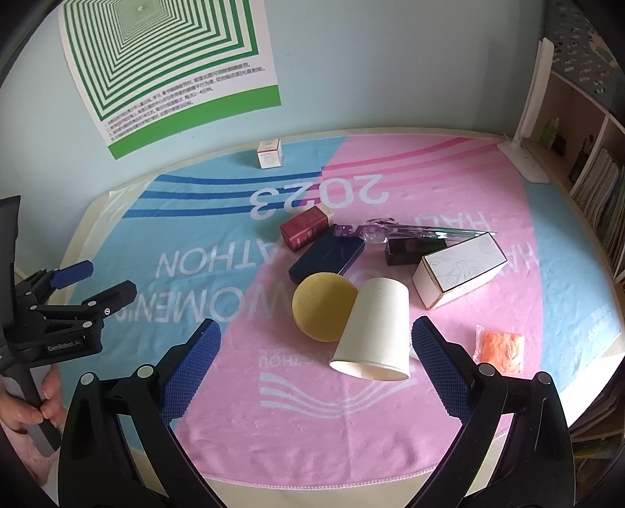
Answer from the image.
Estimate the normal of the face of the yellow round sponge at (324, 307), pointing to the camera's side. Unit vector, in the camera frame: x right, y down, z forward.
(-0.06, -0.39, -0.92)
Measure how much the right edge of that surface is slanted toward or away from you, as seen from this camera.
1° toward
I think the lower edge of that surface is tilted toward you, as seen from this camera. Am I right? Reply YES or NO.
YES
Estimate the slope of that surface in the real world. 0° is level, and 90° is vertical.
10°
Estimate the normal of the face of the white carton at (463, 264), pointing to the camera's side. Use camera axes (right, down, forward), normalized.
(-0.12, -0.54, -0.83)
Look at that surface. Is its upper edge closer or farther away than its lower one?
farther away
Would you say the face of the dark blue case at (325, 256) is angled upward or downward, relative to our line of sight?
up
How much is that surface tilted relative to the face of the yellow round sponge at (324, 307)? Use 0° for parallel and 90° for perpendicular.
11°
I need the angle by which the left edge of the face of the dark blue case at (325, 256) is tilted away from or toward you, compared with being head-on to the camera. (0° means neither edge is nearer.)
5° away
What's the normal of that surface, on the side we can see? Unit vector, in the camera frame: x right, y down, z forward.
(-0.12, -0.54, -0.83)
